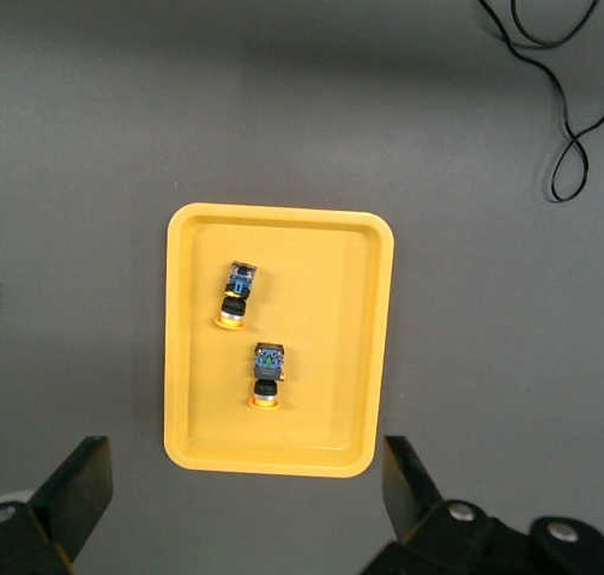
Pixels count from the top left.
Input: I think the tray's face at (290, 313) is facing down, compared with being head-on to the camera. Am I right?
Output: yes
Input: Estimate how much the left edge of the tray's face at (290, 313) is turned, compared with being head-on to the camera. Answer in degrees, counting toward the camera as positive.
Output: 2
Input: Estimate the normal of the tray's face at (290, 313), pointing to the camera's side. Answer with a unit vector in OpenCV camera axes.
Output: (0.05, 0.15, -0.99)
